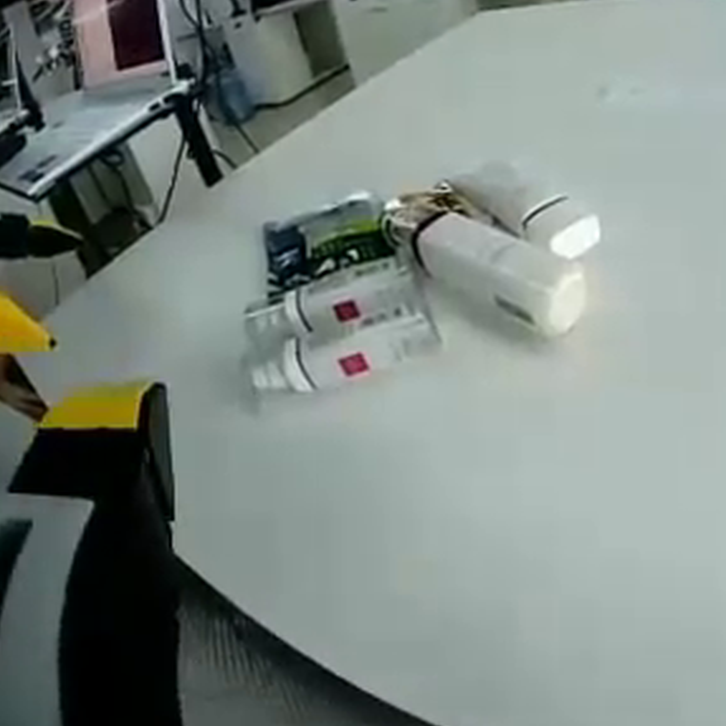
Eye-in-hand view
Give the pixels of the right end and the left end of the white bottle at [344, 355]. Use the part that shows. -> [434, 324] and [253, 383]
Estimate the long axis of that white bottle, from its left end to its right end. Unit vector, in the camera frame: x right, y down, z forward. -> (0.93, -0.33, -0.17)
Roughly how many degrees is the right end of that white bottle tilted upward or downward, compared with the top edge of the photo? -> 18 degrees upward
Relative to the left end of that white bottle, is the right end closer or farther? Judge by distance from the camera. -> closer
